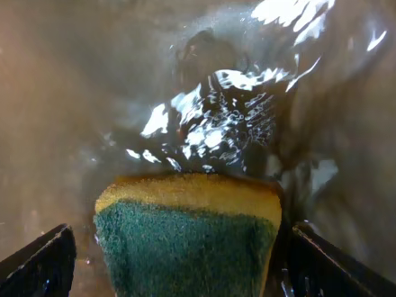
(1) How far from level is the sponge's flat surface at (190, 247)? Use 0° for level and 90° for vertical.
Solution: 3°.
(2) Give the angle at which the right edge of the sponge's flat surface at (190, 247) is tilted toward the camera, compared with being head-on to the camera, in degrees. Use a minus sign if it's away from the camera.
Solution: 7
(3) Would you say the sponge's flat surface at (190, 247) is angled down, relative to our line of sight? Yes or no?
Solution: Yes.
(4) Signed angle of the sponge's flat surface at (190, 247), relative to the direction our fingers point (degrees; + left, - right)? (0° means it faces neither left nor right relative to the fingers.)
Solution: 8
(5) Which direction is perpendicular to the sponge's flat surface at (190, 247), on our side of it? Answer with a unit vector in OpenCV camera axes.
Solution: (-0.07, 0.15, -0.99)
